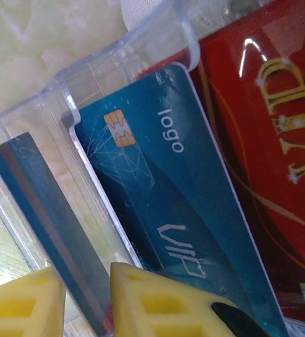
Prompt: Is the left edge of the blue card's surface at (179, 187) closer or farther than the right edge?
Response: Farther

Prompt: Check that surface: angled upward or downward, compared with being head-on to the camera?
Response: Down

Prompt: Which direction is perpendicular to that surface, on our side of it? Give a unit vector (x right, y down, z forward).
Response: x=-0.53, y=0.46, z=-0.71

